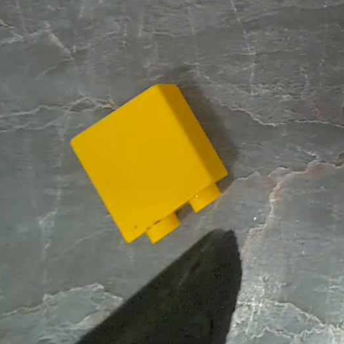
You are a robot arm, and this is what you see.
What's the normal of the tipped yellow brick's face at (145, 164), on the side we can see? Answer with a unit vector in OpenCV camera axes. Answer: [-0.40, 0.13, -0.91]
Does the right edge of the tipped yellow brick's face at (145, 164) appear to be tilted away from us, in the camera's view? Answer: no
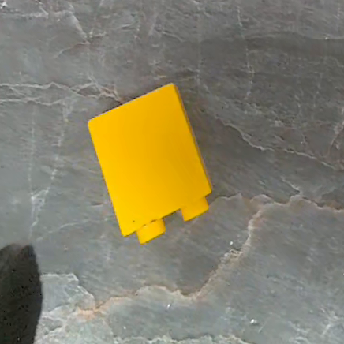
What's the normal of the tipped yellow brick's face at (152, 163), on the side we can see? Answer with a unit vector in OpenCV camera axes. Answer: [-0.13, 0.02, -0.99]
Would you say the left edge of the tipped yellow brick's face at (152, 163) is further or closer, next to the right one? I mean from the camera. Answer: further
